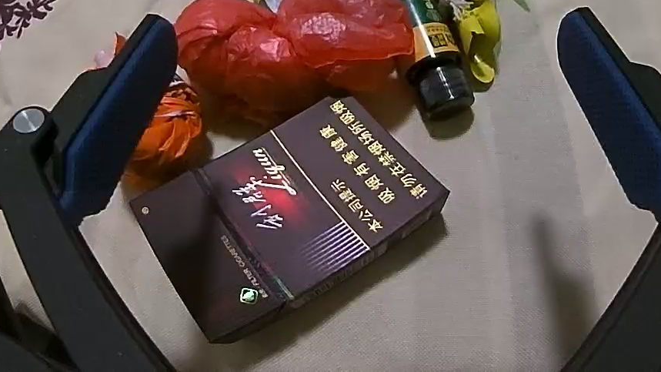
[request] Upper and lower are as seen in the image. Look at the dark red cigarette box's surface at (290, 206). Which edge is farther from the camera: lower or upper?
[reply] upper
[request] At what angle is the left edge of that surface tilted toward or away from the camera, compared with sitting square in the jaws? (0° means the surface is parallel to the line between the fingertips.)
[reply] 1 deg away
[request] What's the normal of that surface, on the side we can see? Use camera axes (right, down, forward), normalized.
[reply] [-0.07, -0.33, -0.94]
